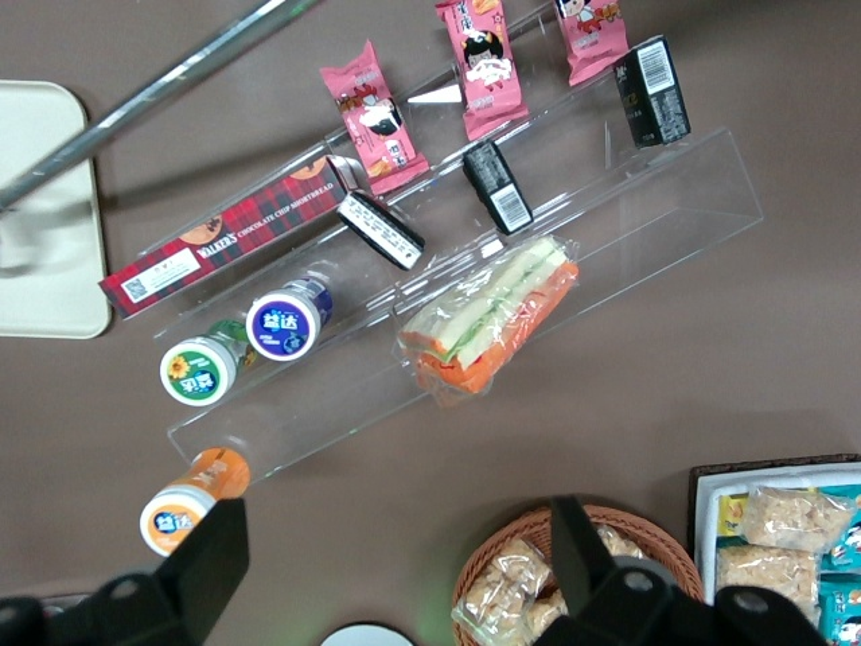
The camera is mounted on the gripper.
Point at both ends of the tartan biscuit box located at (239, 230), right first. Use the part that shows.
(355, 167) and (110, 301)
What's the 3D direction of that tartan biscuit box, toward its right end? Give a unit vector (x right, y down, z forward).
(0.89, -0.44, -0.12)
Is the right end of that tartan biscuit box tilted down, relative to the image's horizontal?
nope
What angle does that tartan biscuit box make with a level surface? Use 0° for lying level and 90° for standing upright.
1 degree
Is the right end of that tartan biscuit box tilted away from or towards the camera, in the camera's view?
towards
